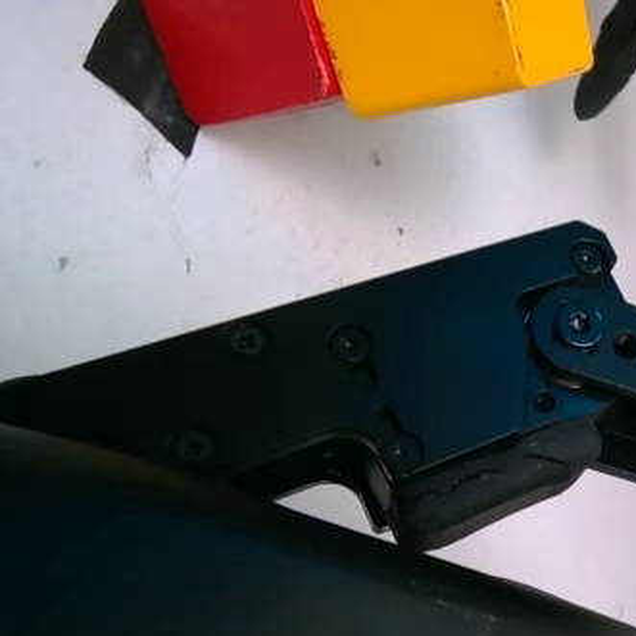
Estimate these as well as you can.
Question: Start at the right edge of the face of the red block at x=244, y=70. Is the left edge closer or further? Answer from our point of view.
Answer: Further

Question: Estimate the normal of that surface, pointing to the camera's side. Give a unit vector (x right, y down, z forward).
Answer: (-0.60, 0.39, -0.70)

